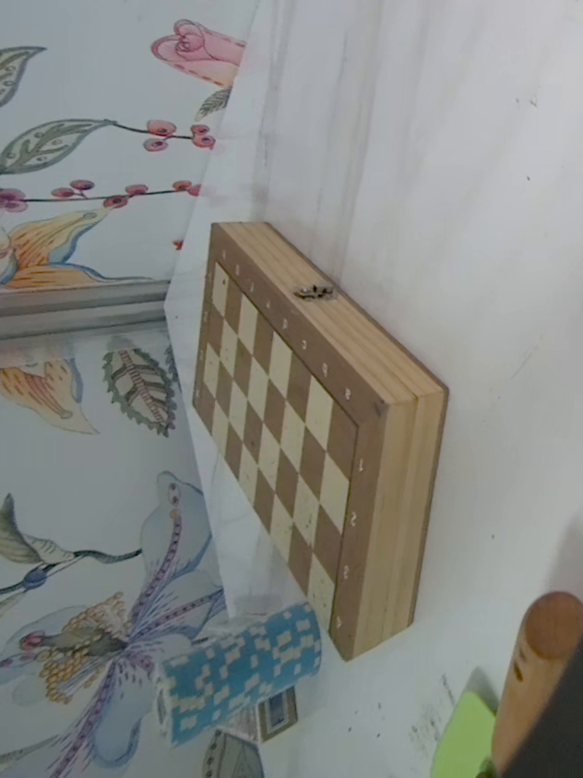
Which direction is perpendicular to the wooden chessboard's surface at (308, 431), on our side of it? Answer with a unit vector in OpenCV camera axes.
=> [-0.94, 0.13, -0.32]
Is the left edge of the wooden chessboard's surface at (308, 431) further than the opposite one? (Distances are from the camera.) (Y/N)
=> Y
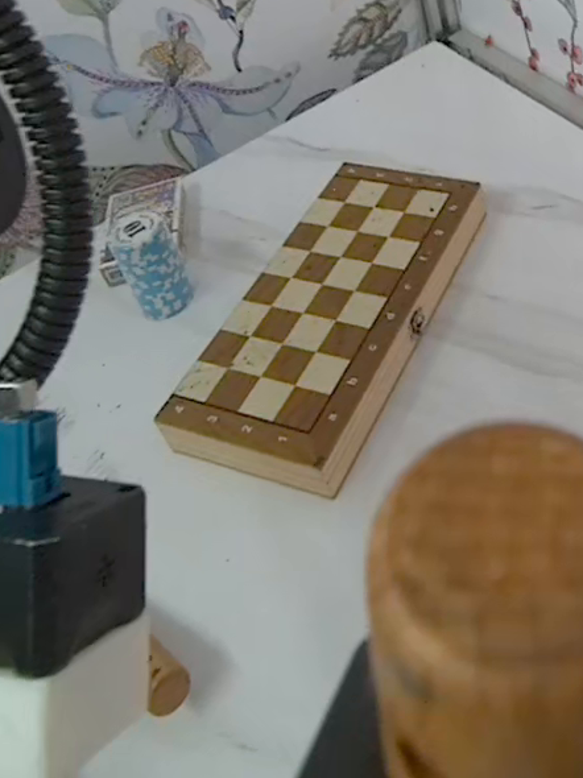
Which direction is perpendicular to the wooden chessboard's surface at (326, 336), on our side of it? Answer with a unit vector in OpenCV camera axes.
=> [-0.30, -0.63, -0.71]
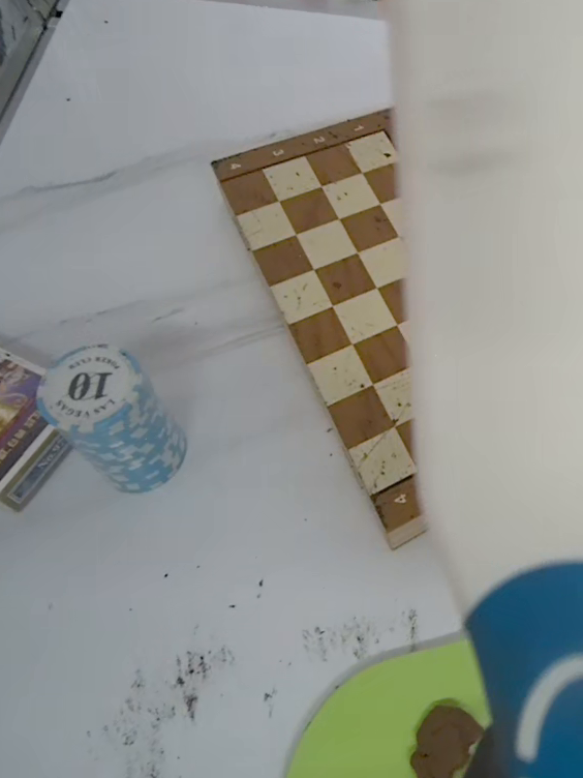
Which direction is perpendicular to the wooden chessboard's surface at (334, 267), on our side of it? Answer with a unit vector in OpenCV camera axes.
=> [-0.19, -0.48, -0.86]
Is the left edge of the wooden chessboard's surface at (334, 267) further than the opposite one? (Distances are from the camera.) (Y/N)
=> Y
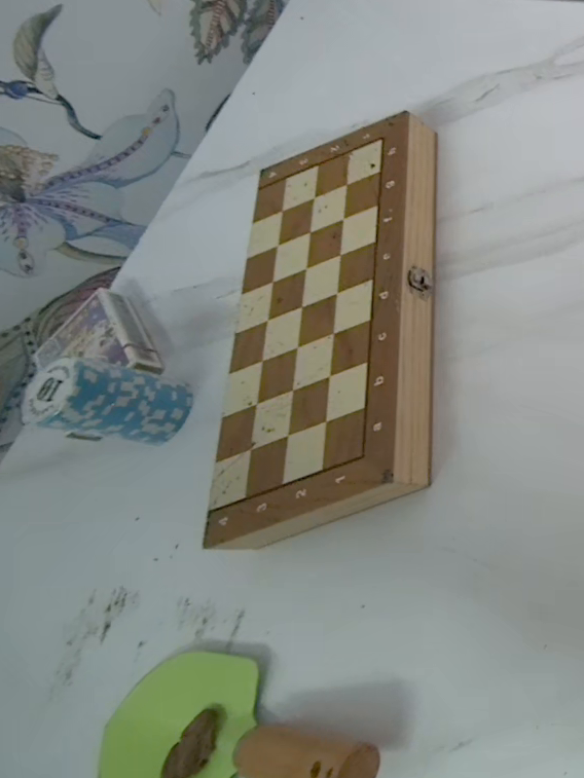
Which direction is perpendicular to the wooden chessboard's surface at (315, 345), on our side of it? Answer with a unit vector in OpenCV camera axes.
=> [-0.75, -0.27, -0.61]
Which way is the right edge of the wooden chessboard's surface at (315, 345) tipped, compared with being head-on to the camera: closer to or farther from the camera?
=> Closer to the camera
